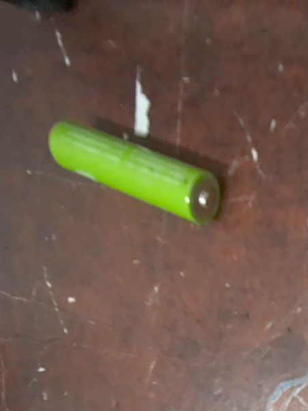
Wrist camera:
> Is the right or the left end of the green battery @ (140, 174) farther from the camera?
The left end
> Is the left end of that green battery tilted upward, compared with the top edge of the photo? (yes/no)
Yes
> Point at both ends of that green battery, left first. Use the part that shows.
(48, 137) and (219, 205)
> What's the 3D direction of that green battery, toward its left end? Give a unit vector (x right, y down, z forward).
[-0.69, -0.23, 0.68]
